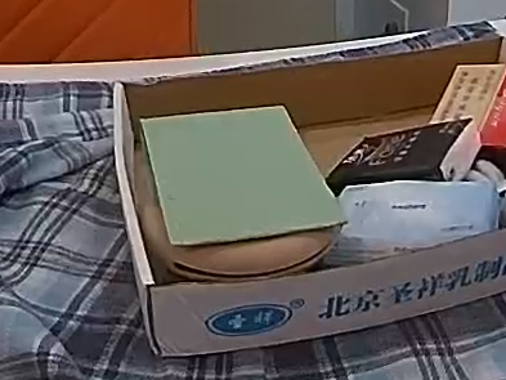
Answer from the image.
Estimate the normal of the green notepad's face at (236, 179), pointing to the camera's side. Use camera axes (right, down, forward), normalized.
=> x=0.03, y=-0.76, z=-0.65
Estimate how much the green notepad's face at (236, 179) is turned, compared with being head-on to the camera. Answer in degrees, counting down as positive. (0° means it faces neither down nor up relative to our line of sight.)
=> -50
